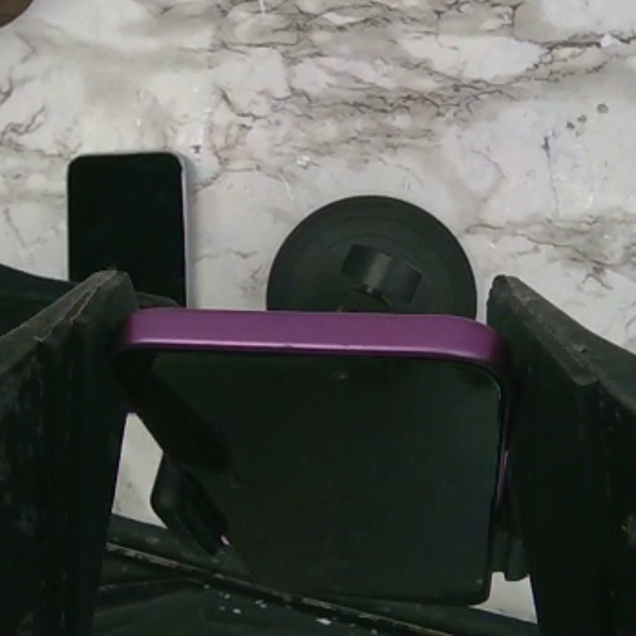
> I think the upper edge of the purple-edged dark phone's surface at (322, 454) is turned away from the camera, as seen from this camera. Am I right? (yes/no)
no
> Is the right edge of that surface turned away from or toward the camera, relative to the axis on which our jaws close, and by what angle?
8° toward
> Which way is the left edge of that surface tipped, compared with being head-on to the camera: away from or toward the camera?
away
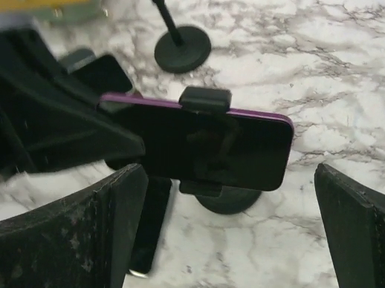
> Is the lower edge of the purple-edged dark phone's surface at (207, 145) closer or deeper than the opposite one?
deeper
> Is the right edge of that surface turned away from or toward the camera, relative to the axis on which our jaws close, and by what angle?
5° toward
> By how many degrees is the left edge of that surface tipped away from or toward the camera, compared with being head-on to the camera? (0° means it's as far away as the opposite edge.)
13° away
